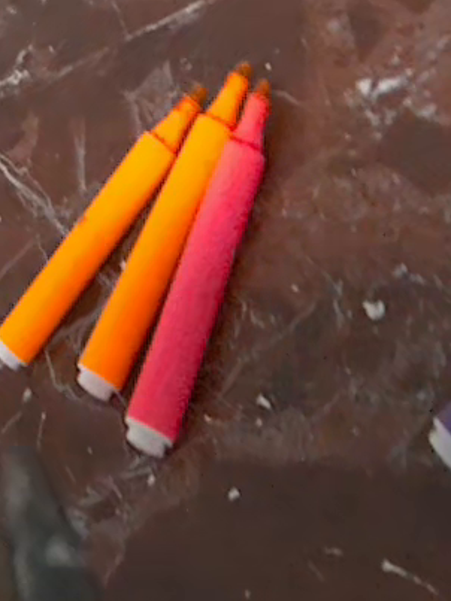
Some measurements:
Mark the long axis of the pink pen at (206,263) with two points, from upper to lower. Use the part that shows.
(268,86) and (140,452)
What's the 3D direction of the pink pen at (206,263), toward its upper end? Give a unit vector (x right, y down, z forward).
x=0.37, y=-0.90, z=0.23
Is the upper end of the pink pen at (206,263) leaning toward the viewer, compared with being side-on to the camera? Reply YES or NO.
NO
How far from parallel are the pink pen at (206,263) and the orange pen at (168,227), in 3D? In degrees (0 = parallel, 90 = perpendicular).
7 deg
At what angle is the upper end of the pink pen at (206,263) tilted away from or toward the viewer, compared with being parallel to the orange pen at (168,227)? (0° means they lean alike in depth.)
away by 6 deg
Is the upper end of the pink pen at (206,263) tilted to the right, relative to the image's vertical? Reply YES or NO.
YES
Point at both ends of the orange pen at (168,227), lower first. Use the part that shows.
(94,395) and (239,65)
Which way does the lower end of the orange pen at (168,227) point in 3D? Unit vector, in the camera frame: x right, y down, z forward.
x=-0.43, y=0.89, z=-0.13
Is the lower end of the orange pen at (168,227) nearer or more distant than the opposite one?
nearer
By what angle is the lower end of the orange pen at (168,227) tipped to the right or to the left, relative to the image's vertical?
left by 24 deg
